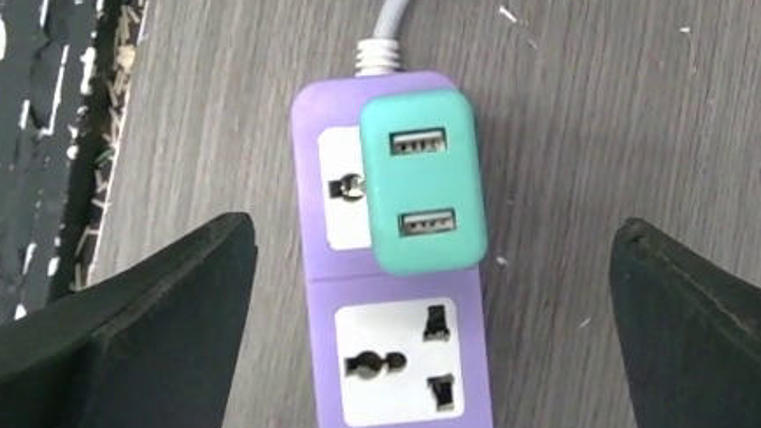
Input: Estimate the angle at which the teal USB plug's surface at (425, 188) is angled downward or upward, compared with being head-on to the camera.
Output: down by 2°
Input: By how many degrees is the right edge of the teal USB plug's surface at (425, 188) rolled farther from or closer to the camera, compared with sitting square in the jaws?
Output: farther by 2°
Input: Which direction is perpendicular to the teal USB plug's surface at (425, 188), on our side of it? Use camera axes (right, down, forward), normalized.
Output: [-0.04, 0.06, -1.00]
